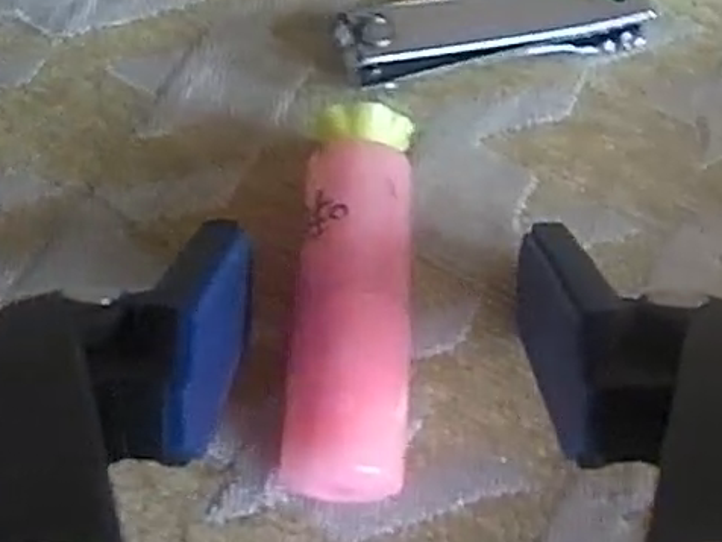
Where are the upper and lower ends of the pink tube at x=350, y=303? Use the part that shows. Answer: x=357, y=101 and x=345, y=505
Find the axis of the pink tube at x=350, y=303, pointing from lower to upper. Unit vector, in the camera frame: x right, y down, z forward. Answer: (0.03, -0.91, 0.41)
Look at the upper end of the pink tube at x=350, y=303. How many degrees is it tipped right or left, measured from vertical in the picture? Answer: right by 2°
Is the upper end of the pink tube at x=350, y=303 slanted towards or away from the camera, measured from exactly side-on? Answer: away
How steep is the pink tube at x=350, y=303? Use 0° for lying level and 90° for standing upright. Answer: 3°
